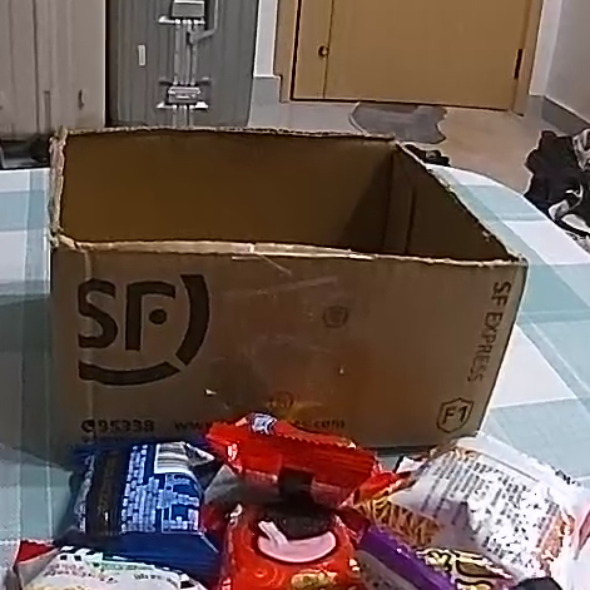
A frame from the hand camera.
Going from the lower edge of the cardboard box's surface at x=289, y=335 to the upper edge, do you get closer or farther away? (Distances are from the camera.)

closer

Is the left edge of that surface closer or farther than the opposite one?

closer

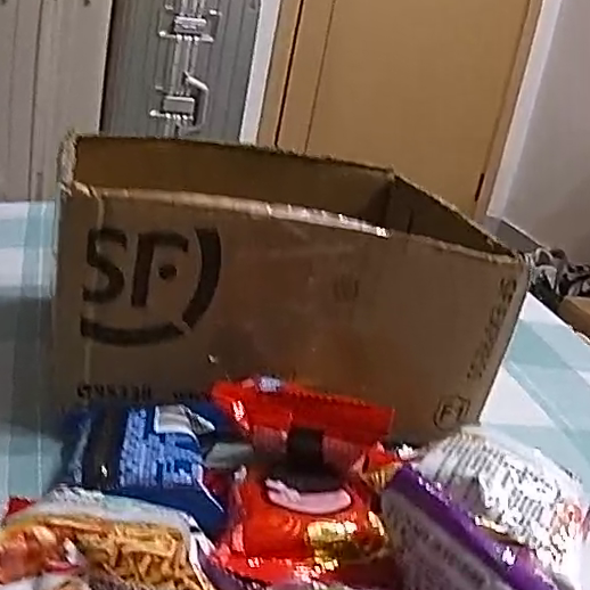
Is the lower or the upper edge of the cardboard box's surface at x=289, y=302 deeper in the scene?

lower

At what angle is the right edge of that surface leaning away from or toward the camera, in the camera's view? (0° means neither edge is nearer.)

13° away

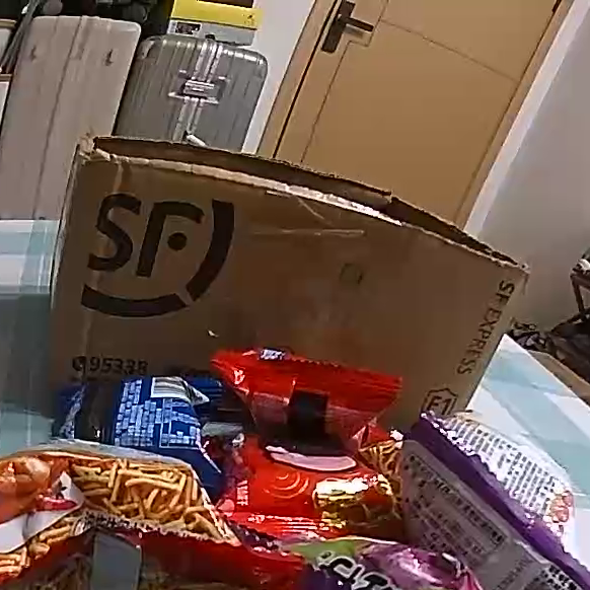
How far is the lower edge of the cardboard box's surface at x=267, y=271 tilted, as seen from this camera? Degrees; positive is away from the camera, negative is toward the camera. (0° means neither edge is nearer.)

17

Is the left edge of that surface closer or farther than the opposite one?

closer

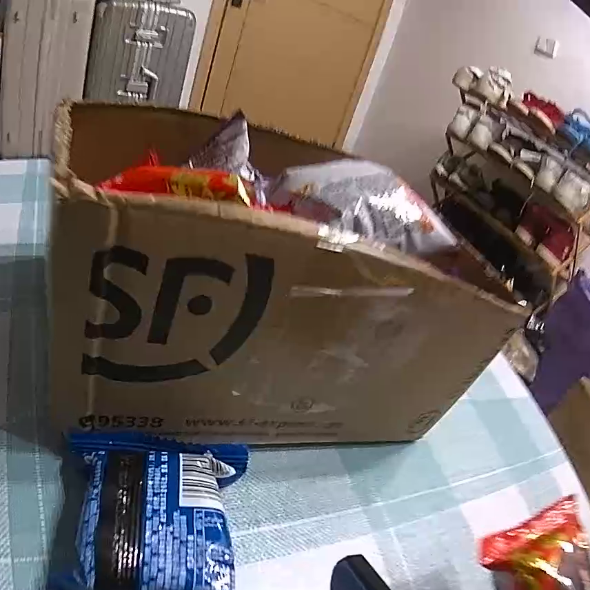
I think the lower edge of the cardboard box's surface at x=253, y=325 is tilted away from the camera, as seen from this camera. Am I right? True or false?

true

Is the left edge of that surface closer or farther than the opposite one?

closer

